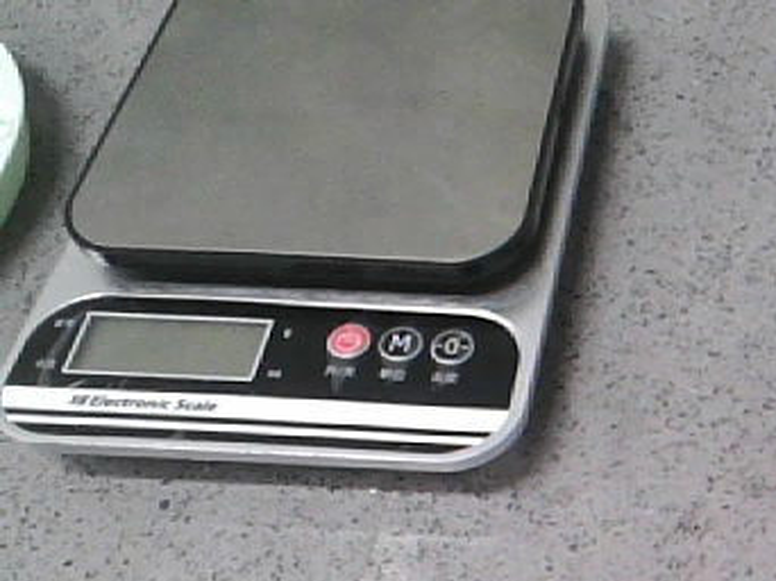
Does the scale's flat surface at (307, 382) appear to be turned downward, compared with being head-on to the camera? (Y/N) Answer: N
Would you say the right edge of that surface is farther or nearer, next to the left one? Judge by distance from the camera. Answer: nearer
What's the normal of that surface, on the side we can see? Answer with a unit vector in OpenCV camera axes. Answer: [-0.28, -0.57, -0.77]
